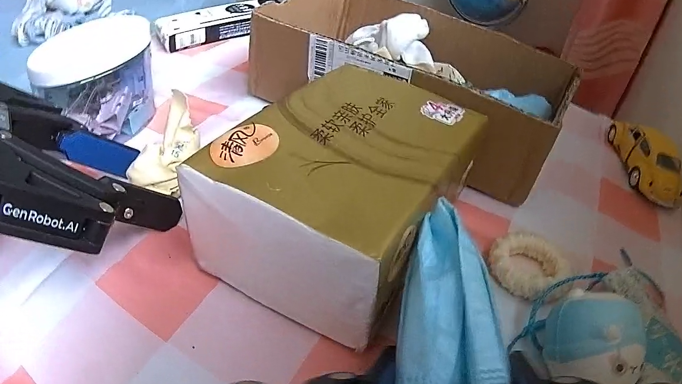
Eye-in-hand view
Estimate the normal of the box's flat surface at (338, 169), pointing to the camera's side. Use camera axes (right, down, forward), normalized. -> x=0.09, y=-0.76, z=-0.64
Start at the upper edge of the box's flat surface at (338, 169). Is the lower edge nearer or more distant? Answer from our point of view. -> Nearer
